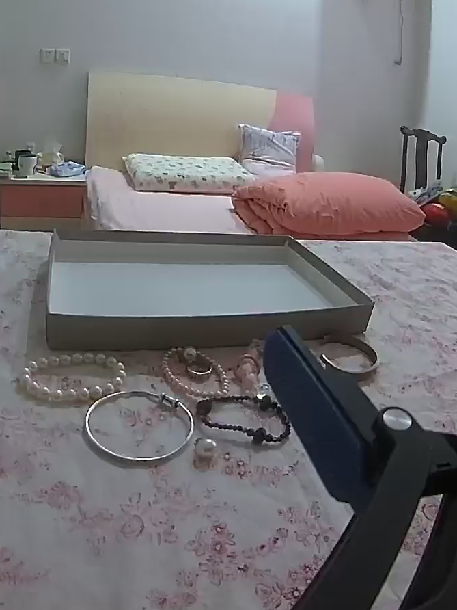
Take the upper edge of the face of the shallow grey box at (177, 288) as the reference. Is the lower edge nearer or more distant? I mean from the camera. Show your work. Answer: Normal (right, down, forward): [0.18, -0.87, -0.47]
Result: Nearer.
